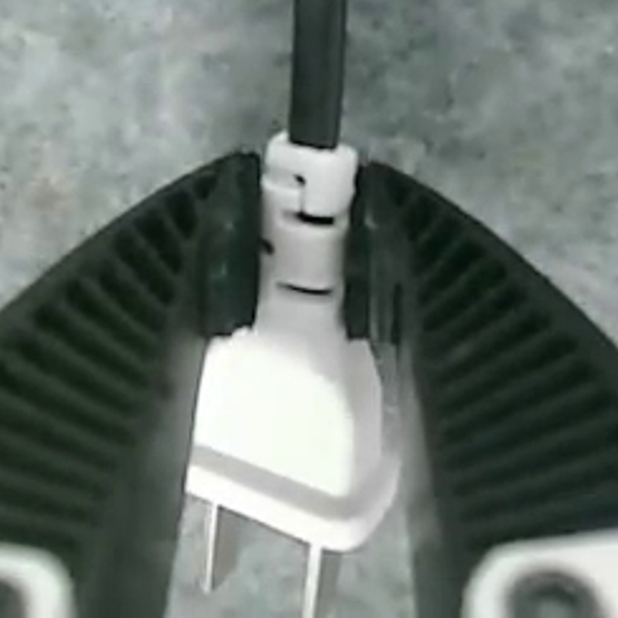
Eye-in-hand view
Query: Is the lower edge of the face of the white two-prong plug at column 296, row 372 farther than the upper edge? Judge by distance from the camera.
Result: yes
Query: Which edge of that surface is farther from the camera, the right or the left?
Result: left
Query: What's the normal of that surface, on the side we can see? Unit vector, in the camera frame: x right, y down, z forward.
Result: (-0.22, 0.43, -0.88)
